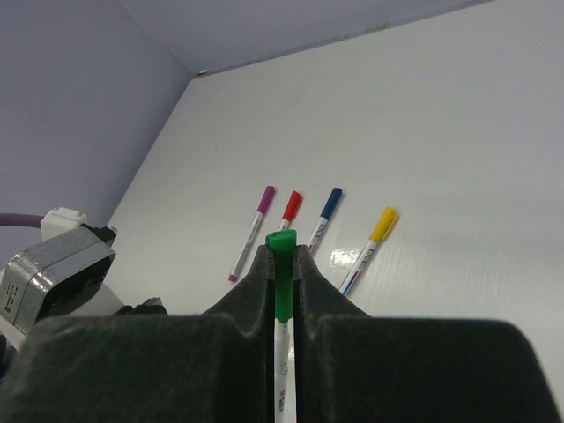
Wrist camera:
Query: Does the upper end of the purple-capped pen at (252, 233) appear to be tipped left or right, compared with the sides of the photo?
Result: Right
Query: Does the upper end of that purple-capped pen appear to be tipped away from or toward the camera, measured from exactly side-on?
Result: Away from the camera
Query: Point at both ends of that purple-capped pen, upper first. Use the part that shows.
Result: (272, 186) and (232, 281)
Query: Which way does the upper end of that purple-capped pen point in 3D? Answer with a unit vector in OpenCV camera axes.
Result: x=0.35, y=-0.89, z=0.29
